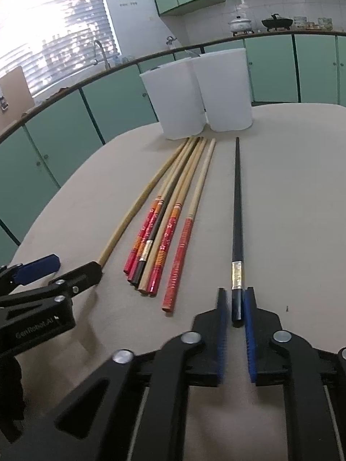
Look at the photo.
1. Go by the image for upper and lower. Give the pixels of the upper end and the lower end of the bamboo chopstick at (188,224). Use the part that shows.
(215,139) and (167,312)
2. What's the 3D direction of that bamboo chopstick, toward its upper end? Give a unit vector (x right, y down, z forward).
(0.24, -0.74, 0.63)
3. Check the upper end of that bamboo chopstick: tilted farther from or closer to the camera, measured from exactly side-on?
Farther from the camera.
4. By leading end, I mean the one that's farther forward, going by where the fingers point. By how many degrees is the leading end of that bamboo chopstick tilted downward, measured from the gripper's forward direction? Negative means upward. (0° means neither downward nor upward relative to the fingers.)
-34
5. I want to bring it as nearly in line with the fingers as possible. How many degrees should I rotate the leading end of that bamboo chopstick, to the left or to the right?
Turn it 4° to the left.
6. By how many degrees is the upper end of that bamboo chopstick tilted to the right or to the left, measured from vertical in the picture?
15° to the right.
